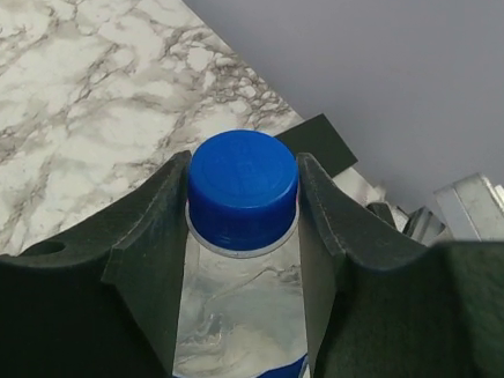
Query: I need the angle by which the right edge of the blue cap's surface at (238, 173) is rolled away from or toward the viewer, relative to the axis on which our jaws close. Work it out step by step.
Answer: Normal (right, down, forward): [0.01, -0.59, -0.81]
Line between the fingertips: [1.00, 0.00, -0.03]
Result: 2 degrees away from the viewer
